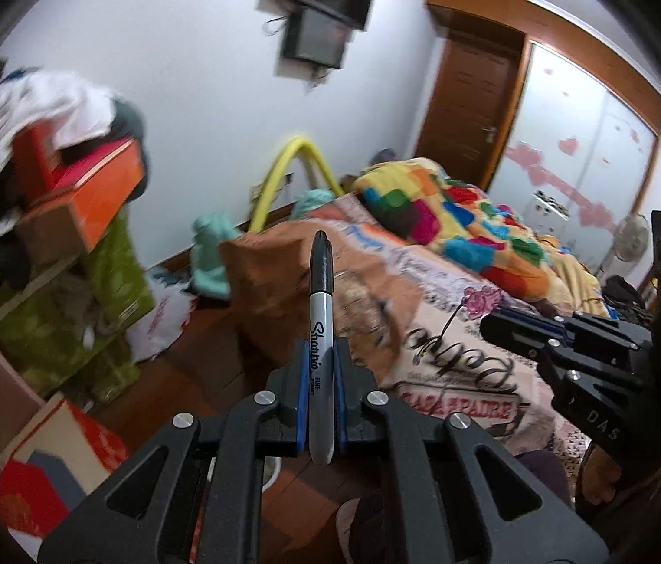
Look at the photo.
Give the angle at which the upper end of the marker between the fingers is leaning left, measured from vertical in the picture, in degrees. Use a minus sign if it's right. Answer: 0
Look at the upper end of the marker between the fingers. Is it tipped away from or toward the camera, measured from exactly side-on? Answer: away
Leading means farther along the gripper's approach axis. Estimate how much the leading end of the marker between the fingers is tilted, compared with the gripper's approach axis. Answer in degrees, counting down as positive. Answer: -39
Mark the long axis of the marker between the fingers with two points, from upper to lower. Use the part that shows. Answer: 321,230 and 322,464
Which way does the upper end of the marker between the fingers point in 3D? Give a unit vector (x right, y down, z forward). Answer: x=-0.02, y=-0.82, z=0.57
